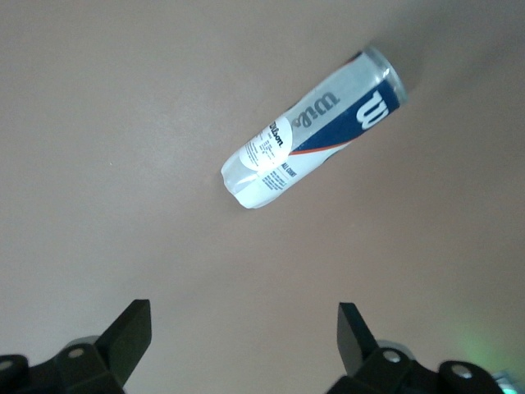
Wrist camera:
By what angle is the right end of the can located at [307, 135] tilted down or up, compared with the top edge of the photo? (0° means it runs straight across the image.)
up by 37 degrees
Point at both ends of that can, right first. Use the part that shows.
[395, 70] and [230, 193]
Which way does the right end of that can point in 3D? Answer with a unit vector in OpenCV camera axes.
[0.78, -0.56, -0.29]
